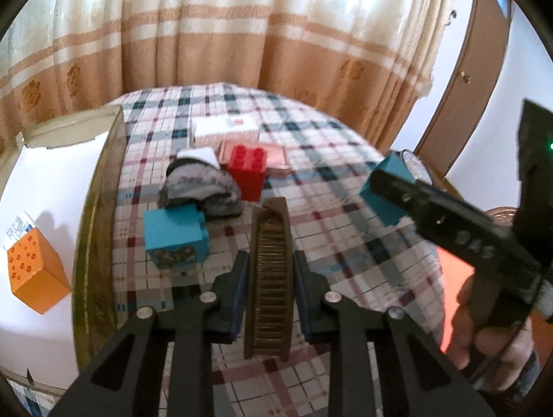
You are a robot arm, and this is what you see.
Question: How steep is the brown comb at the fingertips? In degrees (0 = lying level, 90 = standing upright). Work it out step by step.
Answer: Ends: lower x=269, y=361; upper x=270, y=197
Axis, upper to lower (right, down, forward): (0.01, 0.79, -0.62)
Up: (0.17, -0.63, -0.75)
Result: 2 deg

